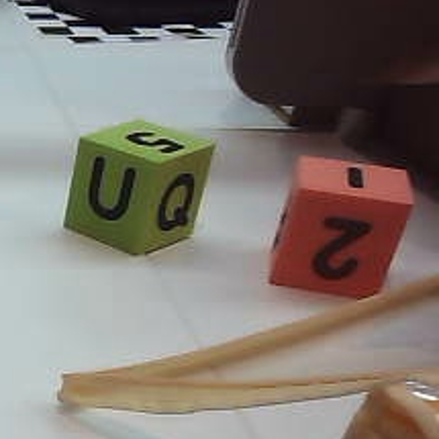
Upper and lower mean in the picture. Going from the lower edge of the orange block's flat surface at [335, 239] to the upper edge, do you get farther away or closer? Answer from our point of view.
Closer
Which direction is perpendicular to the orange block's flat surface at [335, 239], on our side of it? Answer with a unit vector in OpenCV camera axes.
[-0.03, 0.31, -0.95]
